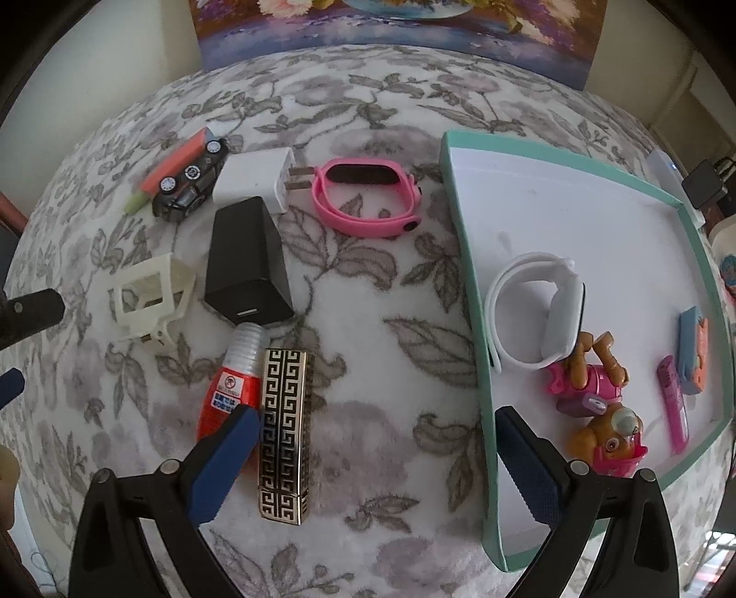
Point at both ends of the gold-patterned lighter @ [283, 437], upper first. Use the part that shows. [287, 349] and [284, 524]
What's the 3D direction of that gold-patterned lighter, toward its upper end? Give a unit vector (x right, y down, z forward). x=0.03, y=-0.93, z=0.36
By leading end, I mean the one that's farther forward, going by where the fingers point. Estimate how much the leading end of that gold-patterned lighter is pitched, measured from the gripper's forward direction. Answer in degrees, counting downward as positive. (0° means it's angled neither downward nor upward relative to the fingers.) -59
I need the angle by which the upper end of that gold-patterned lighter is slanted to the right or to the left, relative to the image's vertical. 1° right
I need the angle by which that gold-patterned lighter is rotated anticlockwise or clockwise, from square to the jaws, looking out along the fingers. 1° clockwise
